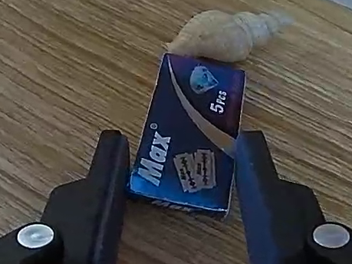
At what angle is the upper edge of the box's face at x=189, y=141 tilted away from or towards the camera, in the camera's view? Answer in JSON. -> {"direction": "away", "degrees": 27}
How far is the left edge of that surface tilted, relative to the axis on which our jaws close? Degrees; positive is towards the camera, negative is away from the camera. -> 7
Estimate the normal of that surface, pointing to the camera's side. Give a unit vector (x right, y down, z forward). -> x=0.12, y=-0.46, z=-0.88
